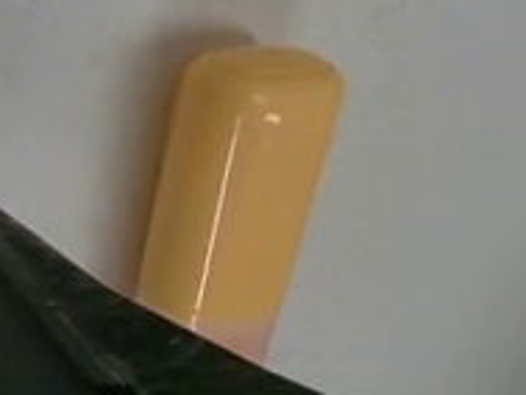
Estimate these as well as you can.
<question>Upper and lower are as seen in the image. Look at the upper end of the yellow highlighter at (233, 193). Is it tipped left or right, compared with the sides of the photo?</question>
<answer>Right.</answer>
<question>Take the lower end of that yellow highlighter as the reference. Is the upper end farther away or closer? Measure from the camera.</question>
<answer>Closer.</answer>
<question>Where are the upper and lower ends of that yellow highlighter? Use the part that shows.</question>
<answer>(270, 44) and (196, 341)</answer>
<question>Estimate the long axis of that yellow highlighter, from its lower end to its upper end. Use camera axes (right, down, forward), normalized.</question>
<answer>(0.23, -0.89, -0.39)</answer>
